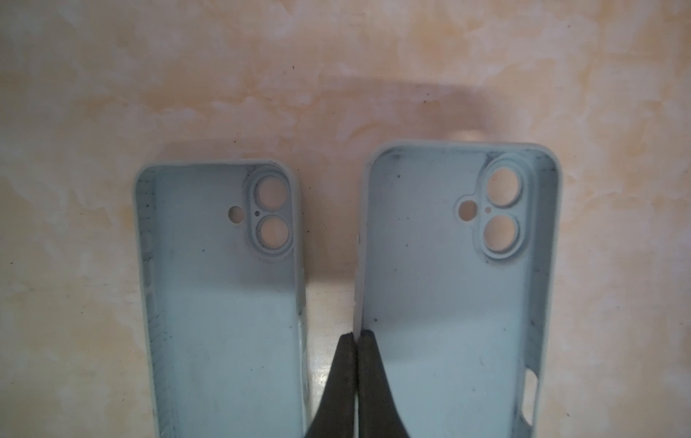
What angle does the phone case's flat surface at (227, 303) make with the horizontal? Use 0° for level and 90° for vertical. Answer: 0°
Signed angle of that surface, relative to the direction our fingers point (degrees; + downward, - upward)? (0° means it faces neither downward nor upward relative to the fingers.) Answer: -22
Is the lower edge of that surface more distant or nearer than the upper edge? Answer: more distant
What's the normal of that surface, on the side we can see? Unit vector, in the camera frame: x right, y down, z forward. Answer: [-0.03, 0.13, -0.99]
